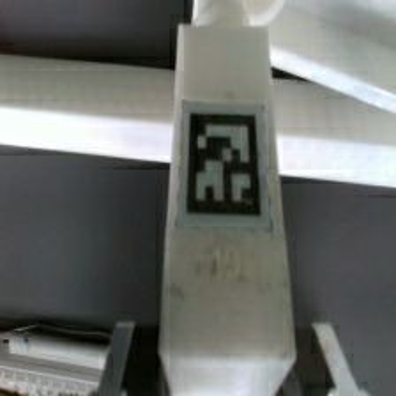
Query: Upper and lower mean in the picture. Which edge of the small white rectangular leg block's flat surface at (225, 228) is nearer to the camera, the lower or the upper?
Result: Lower.
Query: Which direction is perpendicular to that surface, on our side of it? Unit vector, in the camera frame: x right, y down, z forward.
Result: x=0.02, y=-0.48, z=-0.88
